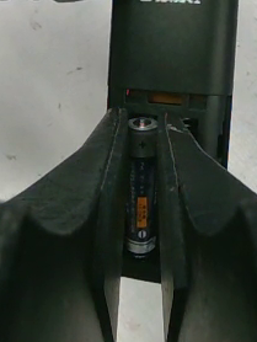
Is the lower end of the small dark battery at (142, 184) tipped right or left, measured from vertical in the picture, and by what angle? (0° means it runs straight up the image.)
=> 1 deg left
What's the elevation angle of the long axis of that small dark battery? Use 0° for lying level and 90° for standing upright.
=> 34 deg
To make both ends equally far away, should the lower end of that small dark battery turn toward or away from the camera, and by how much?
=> turn it 24 deg toward the camera
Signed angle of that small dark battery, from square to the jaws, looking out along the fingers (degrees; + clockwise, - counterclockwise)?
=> 1
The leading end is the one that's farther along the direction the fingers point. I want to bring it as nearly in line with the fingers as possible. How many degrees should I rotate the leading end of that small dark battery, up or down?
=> turn it 49 deg down
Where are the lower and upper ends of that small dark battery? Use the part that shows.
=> (141, 256) and (144, 117)
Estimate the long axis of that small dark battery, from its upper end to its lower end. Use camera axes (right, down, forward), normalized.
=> x=-0.01, y=0.93, z=0.37
